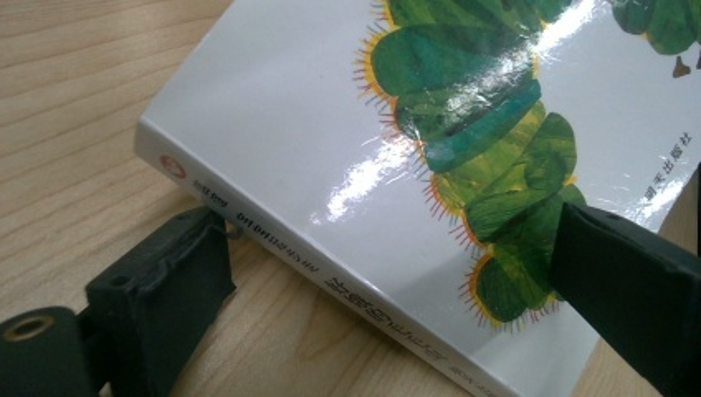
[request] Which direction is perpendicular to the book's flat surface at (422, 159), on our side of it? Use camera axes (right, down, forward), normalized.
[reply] [0.28, -0.13, -0.95]
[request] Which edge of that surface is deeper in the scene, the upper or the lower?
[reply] Upper
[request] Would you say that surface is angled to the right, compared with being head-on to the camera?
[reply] Yes
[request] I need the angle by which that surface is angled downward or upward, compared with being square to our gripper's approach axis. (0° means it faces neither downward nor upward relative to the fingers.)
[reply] 25 deg up
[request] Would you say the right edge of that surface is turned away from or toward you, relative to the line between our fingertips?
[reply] Away
